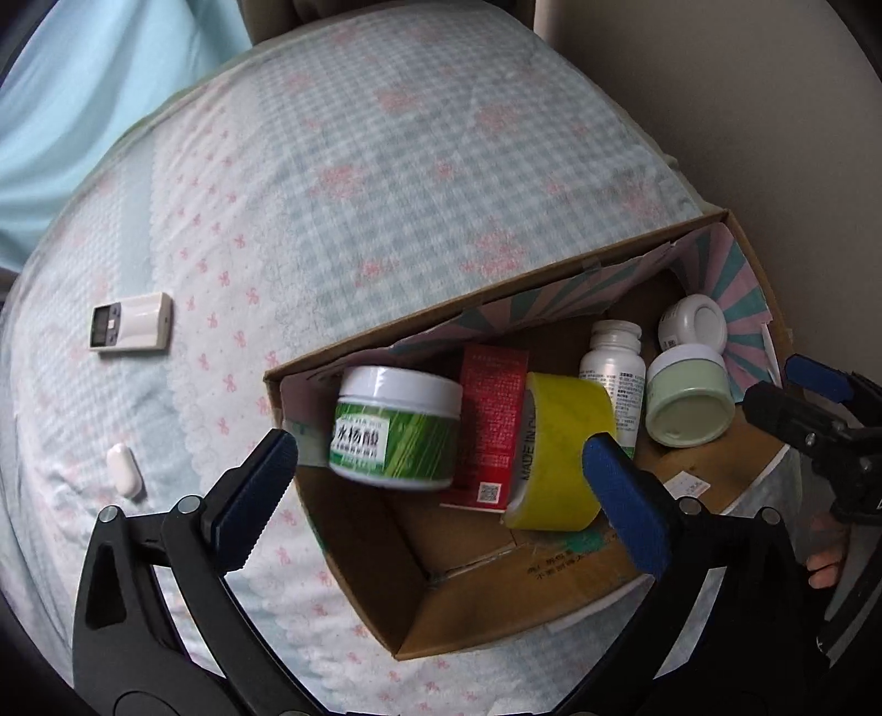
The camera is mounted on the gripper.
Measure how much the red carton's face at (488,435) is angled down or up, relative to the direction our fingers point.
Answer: 29 degrees up
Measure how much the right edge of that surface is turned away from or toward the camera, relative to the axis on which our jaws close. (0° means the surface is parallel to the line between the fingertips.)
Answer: 2 degrees toward the camera
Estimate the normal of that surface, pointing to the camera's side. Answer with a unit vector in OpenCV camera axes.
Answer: x=-0.02, y=-0.17, z=-0.99
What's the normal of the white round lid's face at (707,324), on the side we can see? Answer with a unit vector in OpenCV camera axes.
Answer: x=-0.03, y=-0.13, z=-0.99
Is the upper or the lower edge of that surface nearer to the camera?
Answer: the lower edge
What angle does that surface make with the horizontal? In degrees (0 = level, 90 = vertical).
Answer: 1 degree
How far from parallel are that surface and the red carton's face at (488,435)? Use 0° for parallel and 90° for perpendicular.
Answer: 2 degrees
